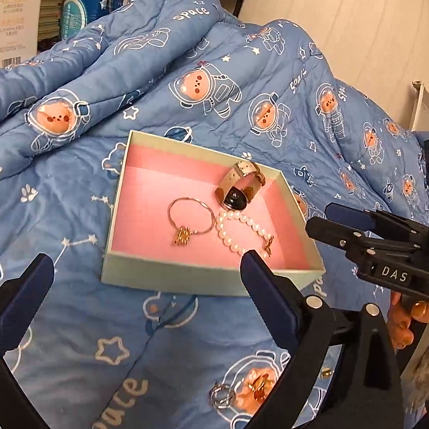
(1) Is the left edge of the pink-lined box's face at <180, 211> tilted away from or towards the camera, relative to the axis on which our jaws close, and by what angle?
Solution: Towards by 13°.
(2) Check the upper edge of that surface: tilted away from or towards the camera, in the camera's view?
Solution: Away.
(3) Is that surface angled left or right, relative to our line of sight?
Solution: Right.
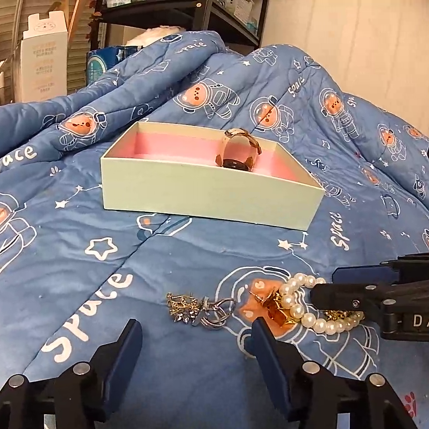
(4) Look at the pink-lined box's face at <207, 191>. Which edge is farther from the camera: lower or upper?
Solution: Lower.
